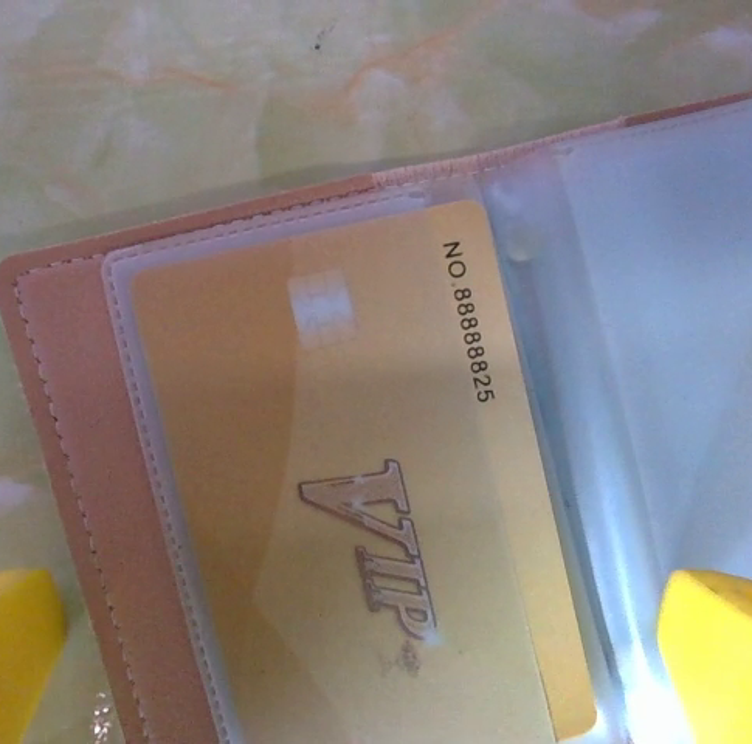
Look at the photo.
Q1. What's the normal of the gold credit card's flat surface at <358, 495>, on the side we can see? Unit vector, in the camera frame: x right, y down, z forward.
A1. [0.14, 0.03, -0.99]

